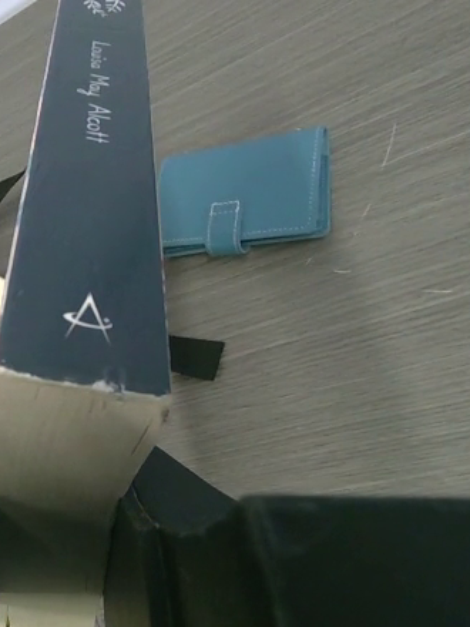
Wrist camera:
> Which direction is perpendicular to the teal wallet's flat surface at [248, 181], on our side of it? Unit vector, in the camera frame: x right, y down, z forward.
(-0.27, -0.37, -0.89)
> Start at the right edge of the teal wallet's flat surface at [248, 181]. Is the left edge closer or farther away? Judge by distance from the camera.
farther away
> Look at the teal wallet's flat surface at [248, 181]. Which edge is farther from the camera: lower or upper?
the upper edge
